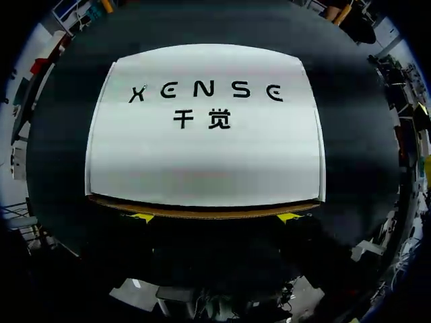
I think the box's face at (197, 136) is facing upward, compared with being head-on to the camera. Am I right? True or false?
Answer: true
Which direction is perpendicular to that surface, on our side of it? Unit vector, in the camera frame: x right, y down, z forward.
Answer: (0.03, -0.12, -0.99)
